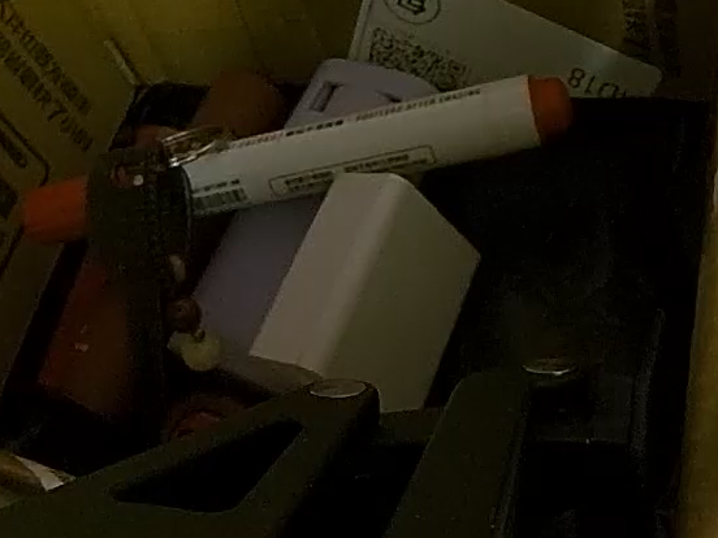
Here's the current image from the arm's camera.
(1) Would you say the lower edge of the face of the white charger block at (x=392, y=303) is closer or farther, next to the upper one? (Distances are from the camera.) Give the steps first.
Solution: Normal (right, down, forward): x=0.70, y=0.12, z=-0.70
Result: Farther
